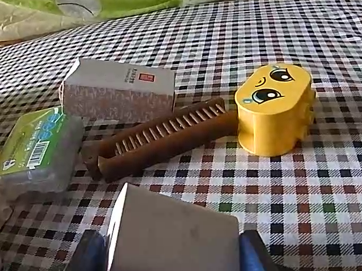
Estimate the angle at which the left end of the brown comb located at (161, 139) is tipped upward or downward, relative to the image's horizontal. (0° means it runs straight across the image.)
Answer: 23° down
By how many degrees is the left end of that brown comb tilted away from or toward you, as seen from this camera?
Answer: 11° toward
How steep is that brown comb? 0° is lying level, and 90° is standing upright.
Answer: 0°
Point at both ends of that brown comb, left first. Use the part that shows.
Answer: (87, 171) and (235, 108)
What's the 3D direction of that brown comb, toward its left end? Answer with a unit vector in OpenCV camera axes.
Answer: x=-0.89, y=0.38, z=-0.23
